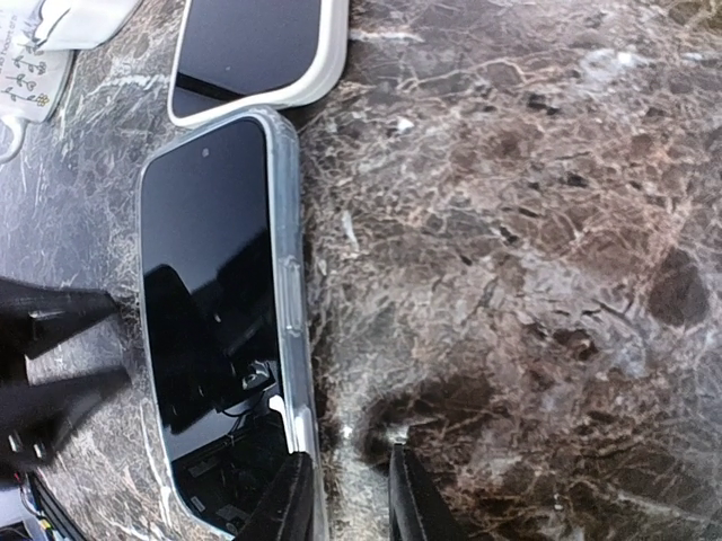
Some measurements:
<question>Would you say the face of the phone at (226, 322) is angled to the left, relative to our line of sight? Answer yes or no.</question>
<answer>yes</answer>
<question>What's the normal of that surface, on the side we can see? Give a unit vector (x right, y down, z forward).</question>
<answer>(-0.45, 0.01, -0.89)</answer>
